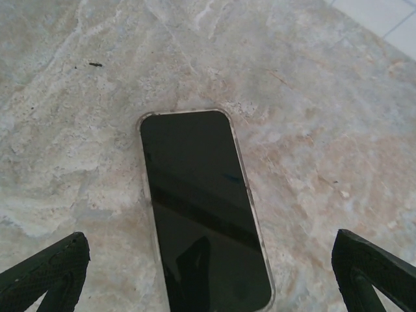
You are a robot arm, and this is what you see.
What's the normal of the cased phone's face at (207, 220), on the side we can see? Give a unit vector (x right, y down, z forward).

(0.26, -0.29, -0.92)

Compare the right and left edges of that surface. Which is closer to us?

left

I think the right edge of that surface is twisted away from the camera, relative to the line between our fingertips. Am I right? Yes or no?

yes

